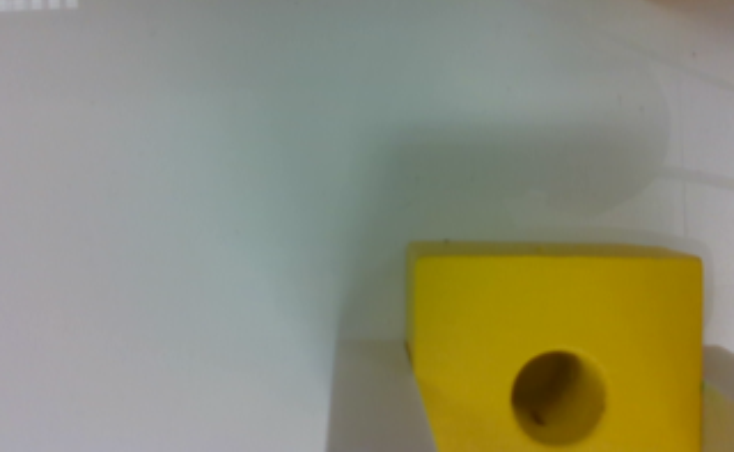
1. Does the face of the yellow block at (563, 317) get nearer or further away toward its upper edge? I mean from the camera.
Nearer.
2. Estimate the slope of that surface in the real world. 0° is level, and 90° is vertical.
1°.
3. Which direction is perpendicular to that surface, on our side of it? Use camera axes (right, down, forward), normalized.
x=0.00, y=0.10, z=-1.00
